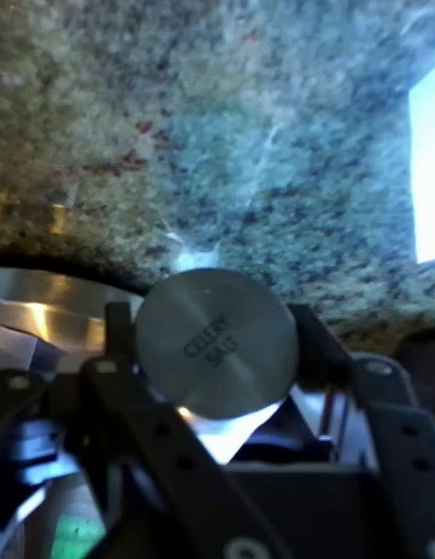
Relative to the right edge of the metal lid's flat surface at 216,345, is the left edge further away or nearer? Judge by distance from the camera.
Nearer

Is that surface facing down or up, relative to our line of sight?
Up

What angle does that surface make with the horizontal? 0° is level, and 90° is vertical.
79°

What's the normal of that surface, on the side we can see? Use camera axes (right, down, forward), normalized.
x=0.22, y=-0.35, z=-0.91

